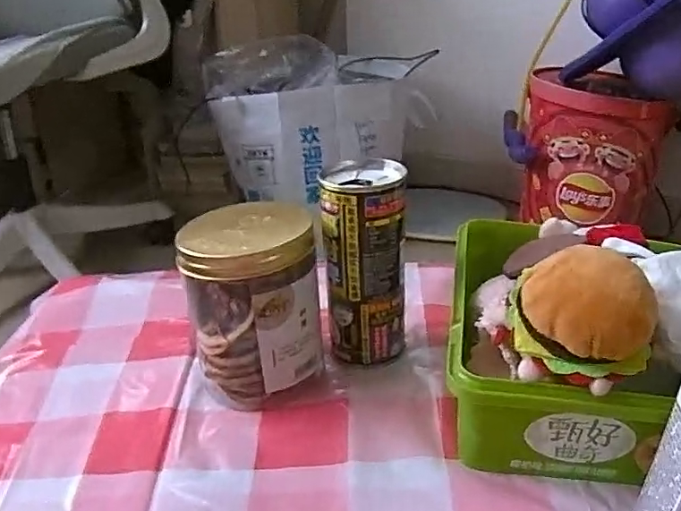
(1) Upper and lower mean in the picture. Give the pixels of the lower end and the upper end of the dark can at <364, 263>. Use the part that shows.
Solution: <369, 365> and <360, 161>
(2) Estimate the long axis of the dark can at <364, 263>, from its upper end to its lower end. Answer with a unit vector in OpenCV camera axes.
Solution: (0.06, 0.89, 0.44)
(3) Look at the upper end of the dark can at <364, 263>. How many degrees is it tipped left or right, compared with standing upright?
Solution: 1° left
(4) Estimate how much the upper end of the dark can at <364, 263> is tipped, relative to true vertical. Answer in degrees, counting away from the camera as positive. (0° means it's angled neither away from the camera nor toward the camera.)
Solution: 0
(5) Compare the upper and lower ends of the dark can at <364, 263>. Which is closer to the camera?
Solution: the upper end
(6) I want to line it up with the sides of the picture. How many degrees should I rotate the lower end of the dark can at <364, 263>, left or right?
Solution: turn it 2° left
